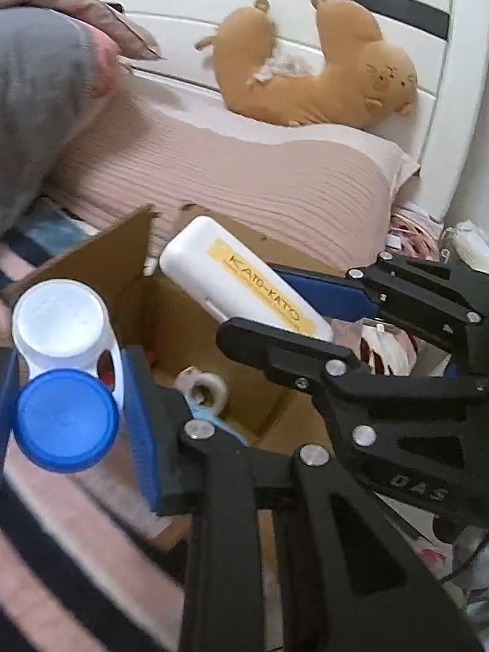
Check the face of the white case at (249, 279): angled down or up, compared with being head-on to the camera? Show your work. Normal (right, down, forward): (0.55, -0.39, -0.74)
Result: Up.
